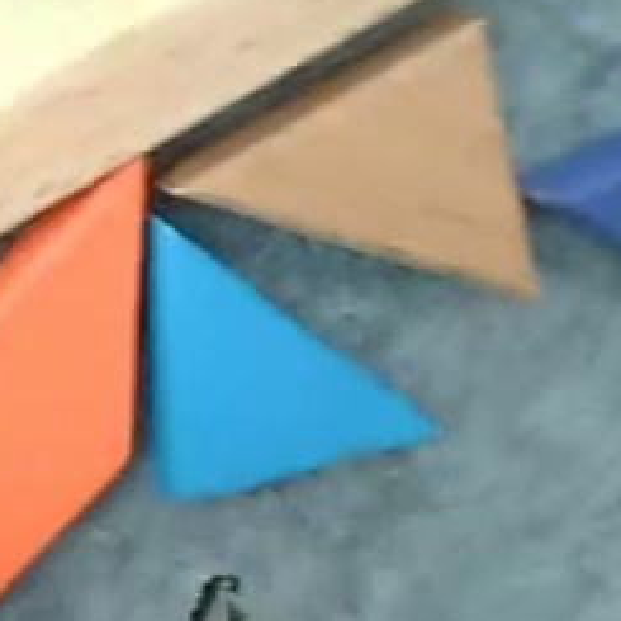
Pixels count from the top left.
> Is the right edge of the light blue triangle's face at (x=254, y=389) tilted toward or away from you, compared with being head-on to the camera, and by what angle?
27 deg away
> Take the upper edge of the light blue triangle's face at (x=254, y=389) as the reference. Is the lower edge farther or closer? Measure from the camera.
farther
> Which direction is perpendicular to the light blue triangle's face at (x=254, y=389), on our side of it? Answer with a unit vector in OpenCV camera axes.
[0.45, 0.33, -0.83]
